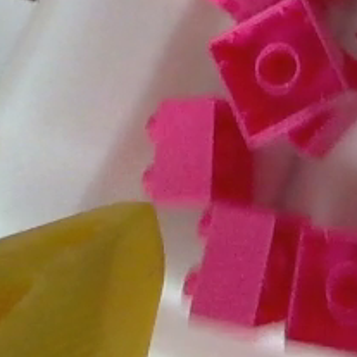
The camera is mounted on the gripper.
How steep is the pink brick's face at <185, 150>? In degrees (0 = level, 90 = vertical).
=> 4°
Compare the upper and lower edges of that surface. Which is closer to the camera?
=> the lower edge
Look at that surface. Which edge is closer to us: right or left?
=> the right edge
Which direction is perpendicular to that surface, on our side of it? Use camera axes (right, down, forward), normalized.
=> (-0.53, -0.12, -0.84)
